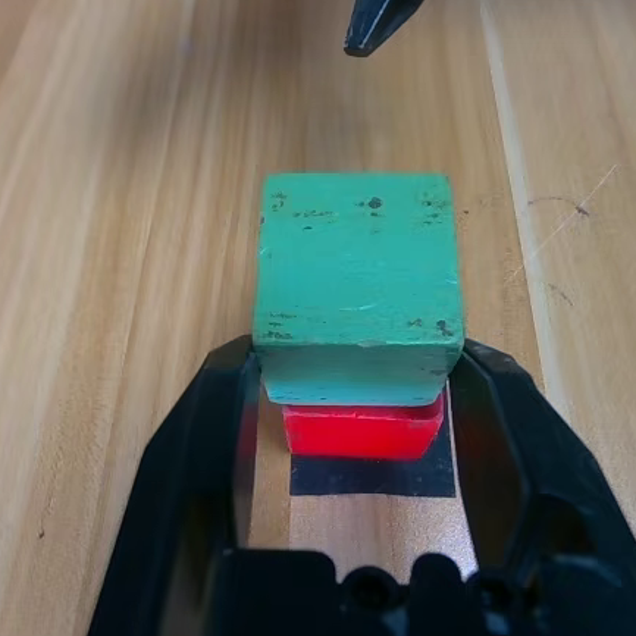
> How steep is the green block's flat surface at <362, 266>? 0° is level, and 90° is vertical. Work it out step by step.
Normal (right, down, forward): x=-0.04, y=-0.42, z=-0.91
Up: x=-0.01, y=-0.50, z=-0.87
Result: 5°.
